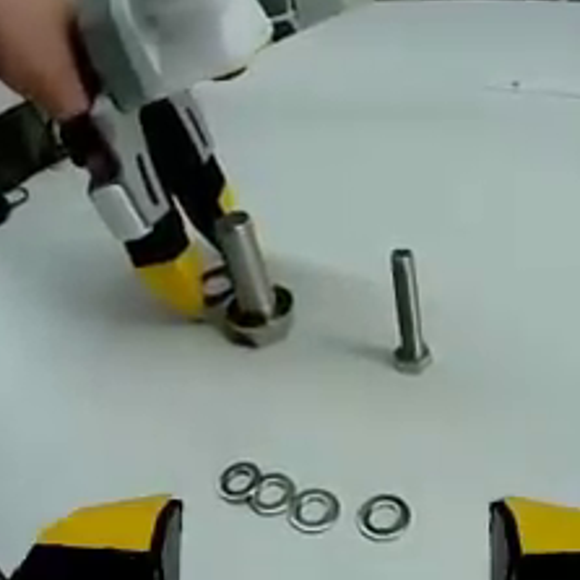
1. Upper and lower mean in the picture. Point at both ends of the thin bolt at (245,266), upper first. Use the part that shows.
(230,212) and (261,321)
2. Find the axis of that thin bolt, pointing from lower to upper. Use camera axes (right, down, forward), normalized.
[-0.21, -0.82, -0.53]
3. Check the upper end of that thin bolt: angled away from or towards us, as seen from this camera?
towards us
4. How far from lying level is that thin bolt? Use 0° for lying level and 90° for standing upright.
86 degrees
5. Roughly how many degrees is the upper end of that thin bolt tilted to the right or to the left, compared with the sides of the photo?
to the left by 16 degrees
